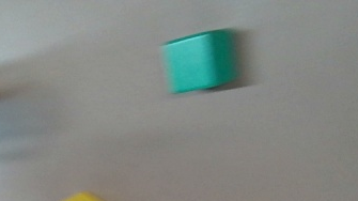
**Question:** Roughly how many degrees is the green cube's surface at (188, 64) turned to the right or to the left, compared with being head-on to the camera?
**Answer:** Left by 29 deg.

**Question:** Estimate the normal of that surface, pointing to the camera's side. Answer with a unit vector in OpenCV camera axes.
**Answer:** x=-0.50, y=0.17, z=-0.85

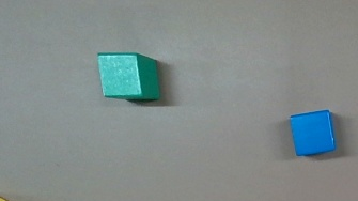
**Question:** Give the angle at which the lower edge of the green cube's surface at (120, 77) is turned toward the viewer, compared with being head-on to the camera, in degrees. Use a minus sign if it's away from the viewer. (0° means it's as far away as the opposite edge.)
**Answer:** 4

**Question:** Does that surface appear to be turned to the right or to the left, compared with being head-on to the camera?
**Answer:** Left.

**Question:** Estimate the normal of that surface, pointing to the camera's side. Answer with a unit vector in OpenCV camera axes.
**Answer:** x=-0.35, y=-0.03, z=-0.94

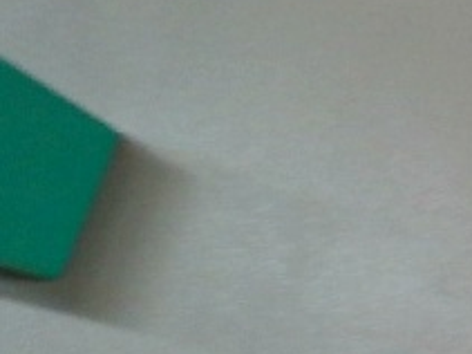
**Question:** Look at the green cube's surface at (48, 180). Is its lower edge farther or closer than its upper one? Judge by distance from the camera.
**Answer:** Farther.

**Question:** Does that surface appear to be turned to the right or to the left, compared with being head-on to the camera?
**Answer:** Right.

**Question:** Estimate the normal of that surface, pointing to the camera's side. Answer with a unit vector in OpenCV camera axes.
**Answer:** x=0.81, y=0.19, z=-0.56

